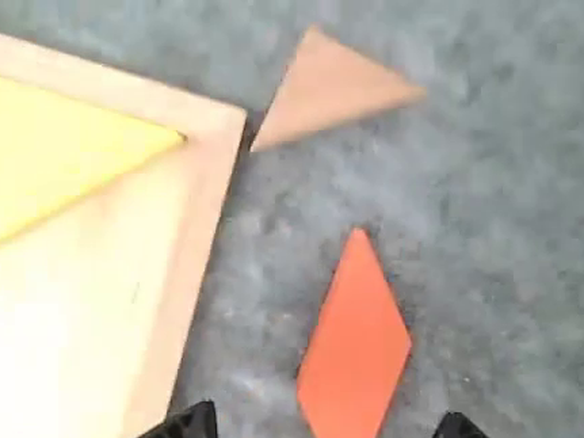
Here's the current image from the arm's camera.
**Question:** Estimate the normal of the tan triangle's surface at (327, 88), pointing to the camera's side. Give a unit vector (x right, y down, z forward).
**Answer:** (0.12, -0.04, -0.99)

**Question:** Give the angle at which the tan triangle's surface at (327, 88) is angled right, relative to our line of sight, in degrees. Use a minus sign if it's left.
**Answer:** 10

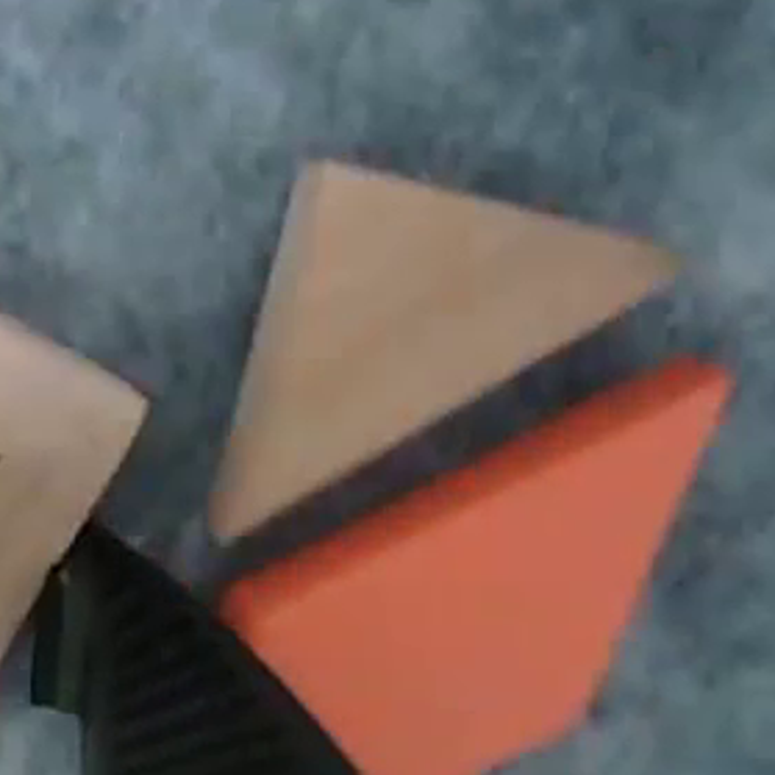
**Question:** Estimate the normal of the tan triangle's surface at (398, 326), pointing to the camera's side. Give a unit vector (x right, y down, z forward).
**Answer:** (0.35, 0.26, -0.90)

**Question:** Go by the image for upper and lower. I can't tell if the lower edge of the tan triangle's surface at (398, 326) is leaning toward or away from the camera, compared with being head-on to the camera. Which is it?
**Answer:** away

